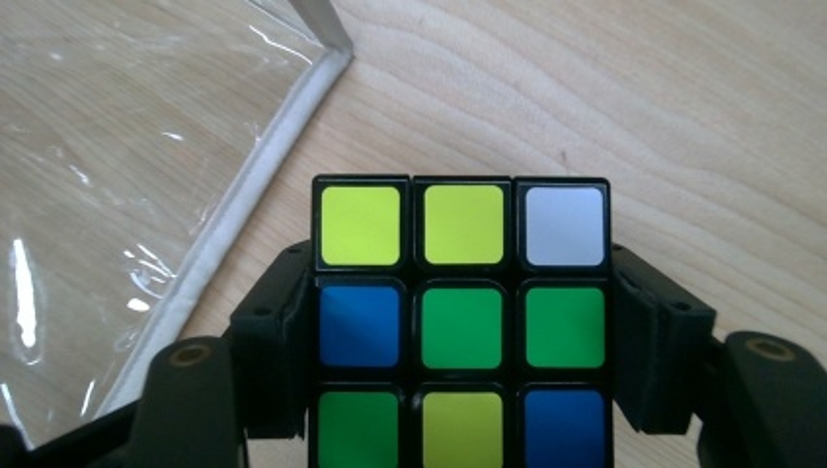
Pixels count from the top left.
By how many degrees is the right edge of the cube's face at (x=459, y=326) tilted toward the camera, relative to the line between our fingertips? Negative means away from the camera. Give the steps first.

Normal (right, down, forward): (0.00, -0.05, -1.00)
Line between the fingertips: (1.00, 0.01, 0.01)
Result: 1

